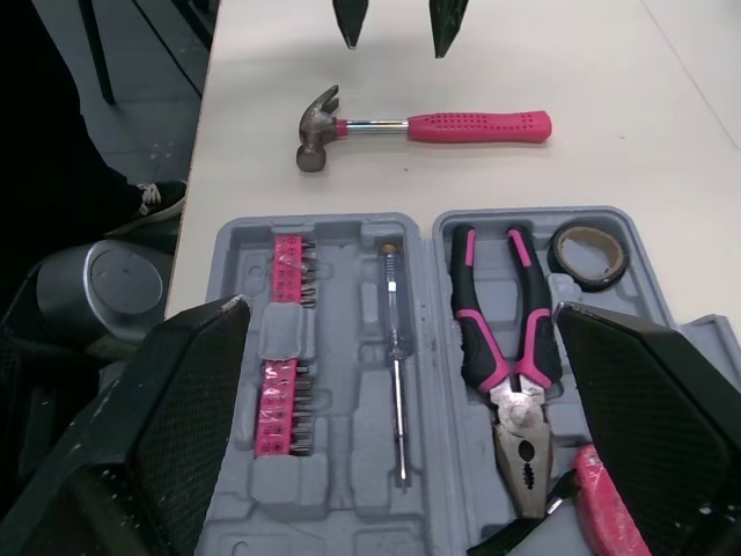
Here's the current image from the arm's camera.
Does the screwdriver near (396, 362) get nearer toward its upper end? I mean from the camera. no
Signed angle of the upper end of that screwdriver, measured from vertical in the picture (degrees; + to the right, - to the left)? -4
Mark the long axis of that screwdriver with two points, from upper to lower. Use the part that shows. (388, 244) and (405, 490)
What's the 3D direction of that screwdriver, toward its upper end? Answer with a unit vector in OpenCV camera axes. x=-0.04, y=-0.86, z=0.51
